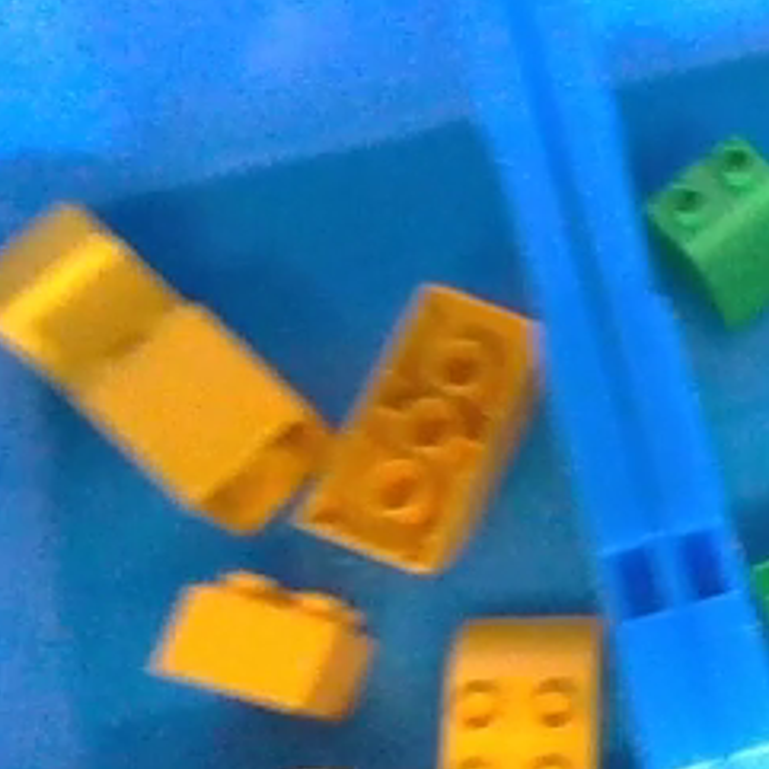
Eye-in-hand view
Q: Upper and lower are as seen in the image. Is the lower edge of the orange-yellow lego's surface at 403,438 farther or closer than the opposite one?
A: closer
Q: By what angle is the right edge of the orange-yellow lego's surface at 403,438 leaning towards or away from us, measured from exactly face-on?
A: 10° towards us
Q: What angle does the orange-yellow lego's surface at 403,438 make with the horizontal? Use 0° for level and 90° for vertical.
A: 8°
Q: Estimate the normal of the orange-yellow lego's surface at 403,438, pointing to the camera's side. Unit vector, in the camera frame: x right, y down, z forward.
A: x=-0.18, y=-0.20, z=-0.96
